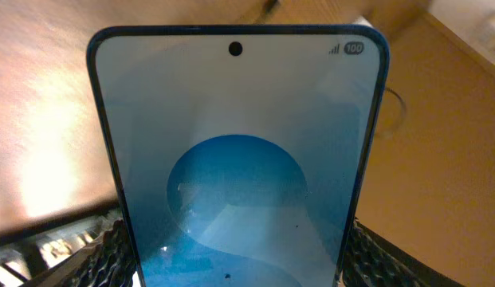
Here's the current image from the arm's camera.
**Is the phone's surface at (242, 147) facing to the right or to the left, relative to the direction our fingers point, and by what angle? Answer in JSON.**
{"direction": "left", "degrees": 1}

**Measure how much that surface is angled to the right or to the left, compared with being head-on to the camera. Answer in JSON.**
{"direction": "none", "degrees": 0}

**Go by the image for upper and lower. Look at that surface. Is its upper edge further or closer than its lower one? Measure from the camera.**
Closer

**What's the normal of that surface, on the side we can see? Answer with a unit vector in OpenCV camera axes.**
[0.01, 0.39, -0.92]

